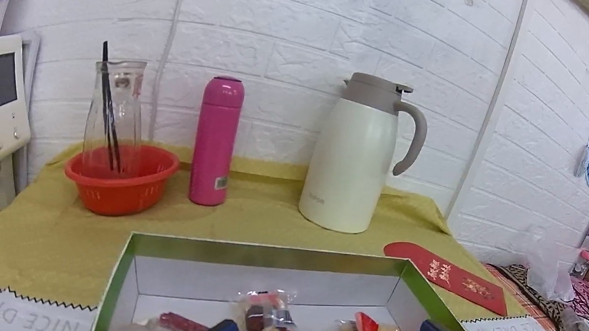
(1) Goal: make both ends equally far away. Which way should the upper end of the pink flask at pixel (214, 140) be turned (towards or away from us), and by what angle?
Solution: turn it 11° away from us
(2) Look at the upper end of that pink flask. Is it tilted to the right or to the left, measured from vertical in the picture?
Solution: to the right
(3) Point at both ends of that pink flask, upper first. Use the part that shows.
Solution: (228, 76) and (205, 205)
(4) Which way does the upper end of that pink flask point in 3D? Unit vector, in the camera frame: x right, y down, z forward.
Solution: [0.23, -0.95, -0.21]
